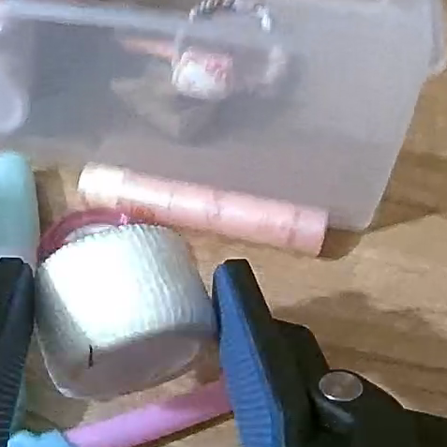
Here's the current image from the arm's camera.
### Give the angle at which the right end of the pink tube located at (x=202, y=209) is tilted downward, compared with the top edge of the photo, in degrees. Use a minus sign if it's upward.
13

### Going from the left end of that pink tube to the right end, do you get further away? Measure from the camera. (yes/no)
No

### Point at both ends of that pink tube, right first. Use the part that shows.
(x=326, y=237) and (x=79, y=179)

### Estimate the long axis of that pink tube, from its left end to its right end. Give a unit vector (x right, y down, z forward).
[0.96, 0.23, -0.13]

